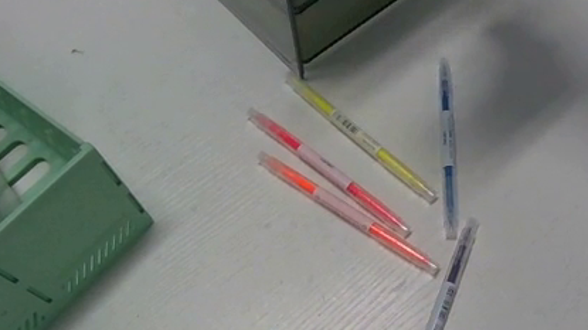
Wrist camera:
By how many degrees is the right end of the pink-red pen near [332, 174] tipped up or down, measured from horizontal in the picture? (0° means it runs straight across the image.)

38° down

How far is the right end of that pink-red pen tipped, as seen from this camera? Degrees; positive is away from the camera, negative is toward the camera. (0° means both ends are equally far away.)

-24

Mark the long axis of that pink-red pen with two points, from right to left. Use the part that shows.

[409, 233] and [250, 111]

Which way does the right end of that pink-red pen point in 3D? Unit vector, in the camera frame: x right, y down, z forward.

x=0.71, y=0.54, z=-0.45

